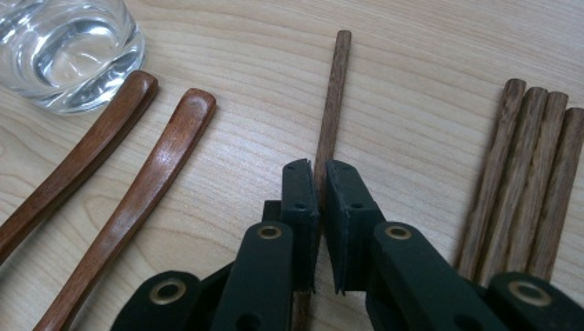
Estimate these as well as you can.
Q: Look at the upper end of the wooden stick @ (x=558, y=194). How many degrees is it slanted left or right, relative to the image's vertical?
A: 14° right.
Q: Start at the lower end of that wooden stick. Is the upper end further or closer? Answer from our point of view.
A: Further.
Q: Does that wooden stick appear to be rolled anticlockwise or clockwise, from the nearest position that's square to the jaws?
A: Clockwise.
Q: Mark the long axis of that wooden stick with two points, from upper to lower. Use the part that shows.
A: (x=579, y=108) and (x=538, y=276)
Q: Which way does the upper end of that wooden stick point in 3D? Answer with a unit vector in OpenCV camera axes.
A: x=0.46, y=-0.84, z=0.28
